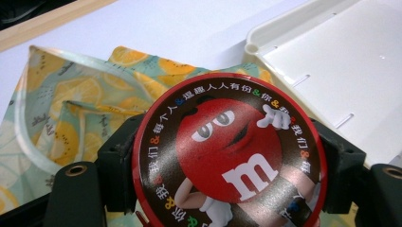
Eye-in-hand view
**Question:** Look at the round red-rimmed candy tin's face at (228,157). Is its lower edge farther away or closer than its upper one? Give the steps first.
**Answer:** Normal (right, down, forward): (0.04, -0.36, -0.93)
Result: Closer

